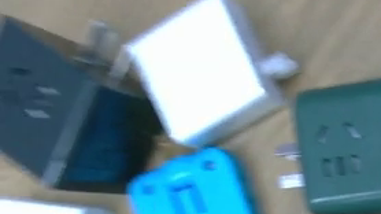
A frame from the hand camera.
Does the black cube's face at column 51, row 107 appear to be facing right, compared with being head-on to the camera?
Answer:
no
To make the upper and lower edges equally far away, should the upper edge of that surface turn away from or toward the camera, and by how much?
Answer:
turn it 7° toward the camera
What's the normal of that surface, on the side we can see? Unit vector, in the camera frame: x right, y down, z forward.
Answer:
(-0.48, -0.13, -0.87)
